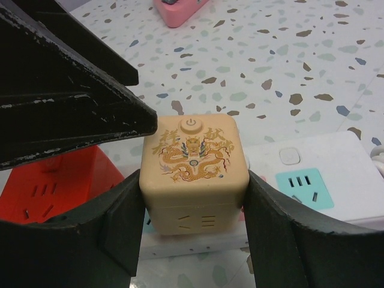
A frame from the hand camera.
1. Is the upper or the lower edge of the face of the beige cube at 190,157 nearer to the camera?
the lower edge
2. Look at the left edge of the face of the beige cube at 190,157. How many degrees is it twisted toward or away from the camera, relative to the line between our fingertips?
1 degree away from the camera
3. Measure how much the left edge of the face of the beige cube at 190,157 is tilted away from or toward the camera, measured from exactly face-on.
3 degrees away from the camera
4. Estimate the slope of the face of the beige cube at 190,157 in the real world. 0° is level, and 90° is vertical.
10 degrees
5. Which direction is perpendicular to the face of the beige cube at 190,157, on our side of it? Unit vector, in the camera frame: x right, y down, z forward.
x=-0.03, y=-0.67, z=-0.75
